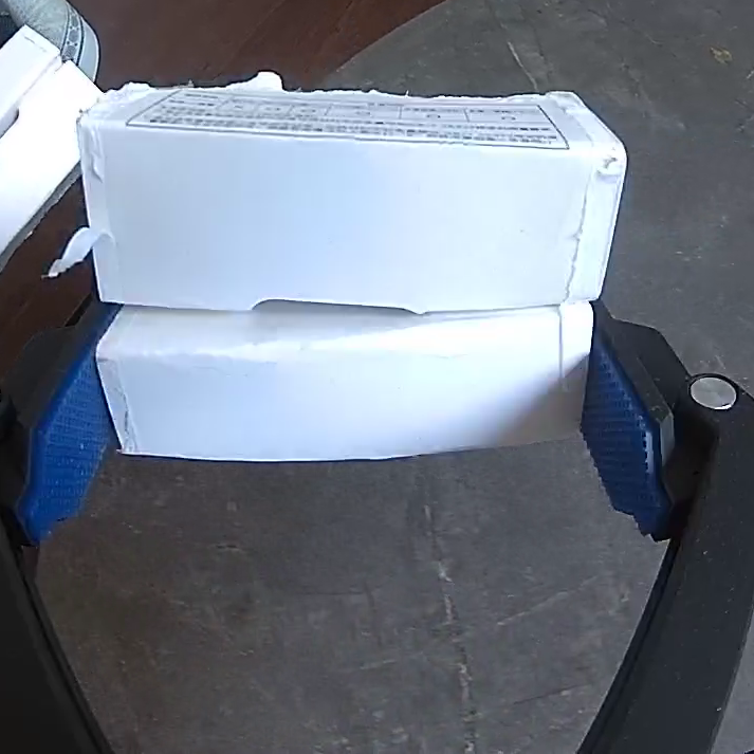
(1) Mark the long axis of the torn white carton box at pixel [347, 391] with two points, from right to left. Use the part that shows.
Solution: [598, 364] and [96, 387]
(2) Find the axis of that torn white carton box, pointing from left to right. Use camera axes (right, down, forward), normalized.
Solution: [1.00, -0.06, 0.03]
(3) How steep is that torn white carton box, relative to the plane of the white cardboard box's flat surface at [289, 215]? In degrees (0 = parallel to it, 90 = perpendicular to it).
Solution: 5 degrees
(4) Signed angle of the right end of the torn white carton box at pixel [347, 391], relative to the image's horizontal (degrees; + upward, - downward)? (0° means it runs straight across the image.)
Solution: 3
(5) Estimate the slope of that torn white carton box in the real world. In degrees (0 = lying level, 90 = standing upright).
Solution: 11 degrees
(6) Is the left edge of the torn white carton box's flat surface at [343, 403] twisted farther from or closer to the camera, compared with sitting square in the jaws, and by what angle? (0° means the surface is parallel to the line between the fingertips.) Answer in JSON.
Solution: {"direction": "closer", "degrees": 1}
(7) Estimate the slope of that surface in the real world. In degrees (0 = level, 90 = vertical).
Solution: 58 degrees
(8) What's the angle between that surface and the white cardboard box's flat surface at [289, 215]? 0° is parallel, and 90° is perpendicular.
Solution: 5 degrees
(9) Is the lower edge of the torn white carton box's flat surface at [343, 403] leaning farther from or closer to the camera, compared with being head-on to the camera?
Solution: farther
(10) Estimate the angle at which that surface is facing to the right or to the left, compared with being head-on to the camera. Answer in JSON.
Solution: {"direction": "right", "degrees": 1}
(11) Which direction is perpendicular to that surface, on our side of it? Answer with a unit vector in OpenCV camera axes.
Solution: [0.06, 0.62, -0.78]
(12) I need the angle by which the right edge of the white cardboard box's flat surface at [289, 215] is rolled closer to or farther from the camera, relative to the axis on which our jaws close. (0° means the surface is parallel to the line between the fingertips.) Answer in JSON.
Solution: {"direction": "closer", "degrees": 5}
